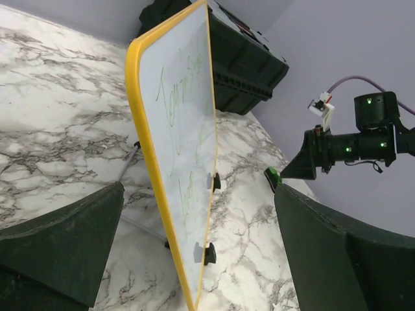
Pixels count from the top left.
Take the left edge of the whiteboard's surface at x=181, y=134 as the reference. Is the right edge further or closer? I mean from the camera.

further

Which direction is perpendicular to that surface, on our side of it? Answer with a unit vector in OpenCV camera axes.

x=0.99, y=-0.01, z=-0.13

